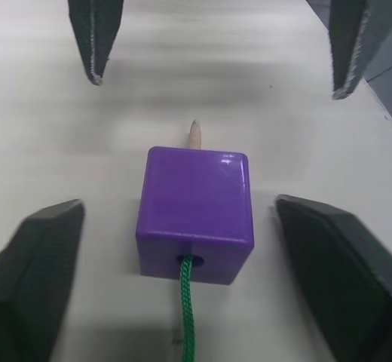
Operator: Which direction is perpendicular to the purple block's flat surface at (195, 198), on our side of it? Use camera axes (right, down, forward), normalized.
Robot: x=0.08, y=-0.60, z=-0.79
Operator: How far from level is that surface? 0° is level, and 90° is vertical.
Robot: 2 degrees
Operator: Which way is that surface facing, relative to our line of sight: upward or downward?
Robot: up
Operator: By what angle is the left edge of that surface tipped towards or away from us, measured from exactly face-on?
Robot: towards by 6 degrees
